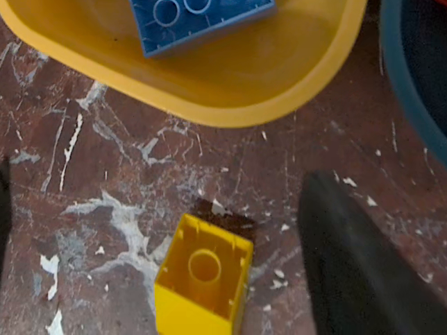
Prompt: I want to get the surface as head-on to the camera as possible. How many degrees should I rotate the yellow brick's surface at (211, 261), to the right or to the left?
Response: turn it 5° to the left

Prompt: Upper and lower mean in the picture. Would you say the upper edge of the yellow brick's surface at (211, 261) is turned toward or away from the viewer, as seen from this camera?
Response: away from the viewer

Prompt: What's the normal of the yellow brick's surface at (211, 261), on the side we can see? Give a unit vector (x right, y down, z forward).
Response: (0.07, -0.70, -0.71)

